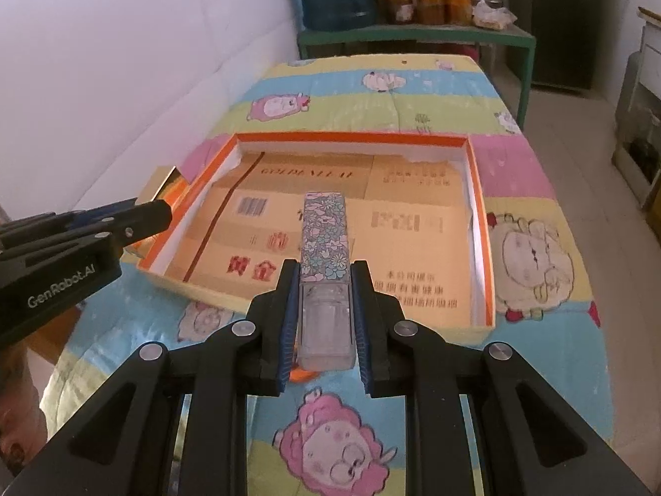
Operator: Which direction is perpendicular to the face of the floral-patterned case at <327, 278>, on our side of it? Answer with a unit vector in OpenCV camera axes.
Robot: [-0.12, -0.58, -0.81]
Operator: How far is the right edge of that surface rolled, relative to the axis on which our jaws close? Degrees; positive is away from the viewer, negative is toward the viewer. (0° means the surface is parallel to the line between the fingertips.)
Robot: -8
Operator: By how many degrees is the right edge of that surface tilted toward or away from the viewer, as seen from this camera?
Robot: 9° toward.
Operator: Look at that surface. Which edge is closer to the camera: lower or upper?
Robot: Lower.
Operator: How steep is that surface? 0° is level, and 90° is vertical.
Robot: 2°.
